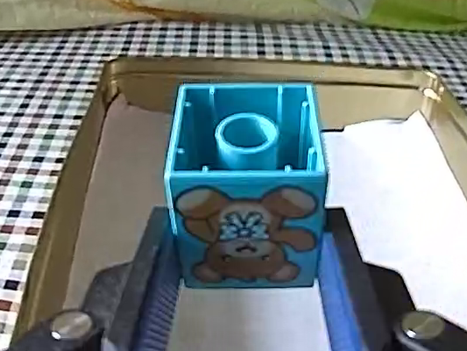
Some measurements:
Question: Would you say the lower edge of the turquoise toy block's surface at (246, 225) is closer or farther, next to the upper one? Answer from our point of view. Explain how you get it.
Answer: Normal (right, down, forward): [-0.03, 0.65, -0.76]
Result: Farther.

